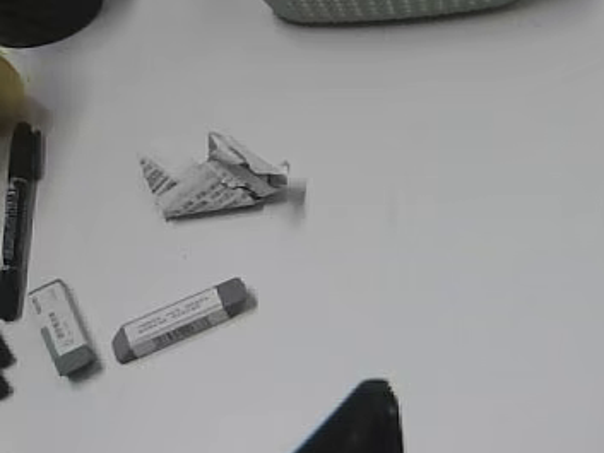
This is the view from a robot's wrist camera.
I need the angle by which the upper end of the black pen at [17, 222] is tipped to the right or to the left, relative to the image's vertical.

To the right by 6 degrees

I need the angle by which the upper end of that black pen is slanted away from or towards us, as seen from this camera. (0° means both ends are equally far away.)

Away from us by 42 degrees

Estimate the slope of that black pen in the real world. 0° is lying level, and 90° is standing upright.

1 degree

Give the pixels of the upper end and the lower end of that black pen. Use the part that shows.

[28, 124] and [6, 320]

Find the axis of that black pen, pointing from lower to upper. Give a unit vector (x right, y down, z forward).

[-0.10, -0.75, 0.66]

